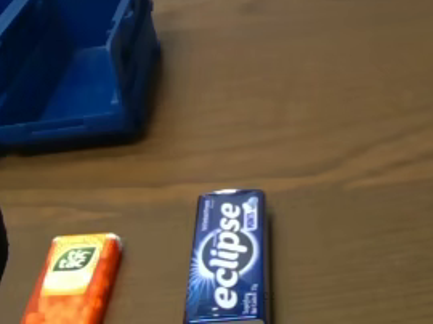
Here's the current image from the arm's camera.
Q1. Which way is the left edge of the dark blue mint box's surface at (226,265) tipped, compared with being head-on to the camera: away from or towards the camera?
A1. Away.

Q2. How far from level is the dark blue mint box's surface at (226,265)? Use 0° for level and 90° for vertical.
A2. 3 deg.

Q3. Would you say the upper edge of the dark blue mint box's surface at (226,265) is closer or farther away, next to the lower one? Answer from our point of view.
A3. Farther away.

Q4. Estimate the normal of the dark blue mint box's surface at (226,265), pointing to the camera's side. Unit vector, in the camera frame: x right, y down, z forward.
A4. [-0.16, -0.69, -0.71]

